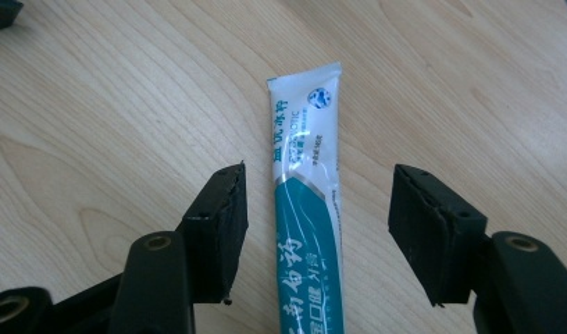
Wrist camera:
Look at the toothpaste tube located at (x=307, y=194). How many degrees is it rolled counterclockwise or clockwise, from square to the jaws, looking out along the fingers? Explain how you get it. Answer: Ends: upper (x=300, y=65); lower (x=314, y=333)
Axis, lower to upper (right, down, forward): (-0.03, -0.97, 0.25)
Fingers: (0.03, -0.31, 0.95)
Result: 3 degrees counterclockwise
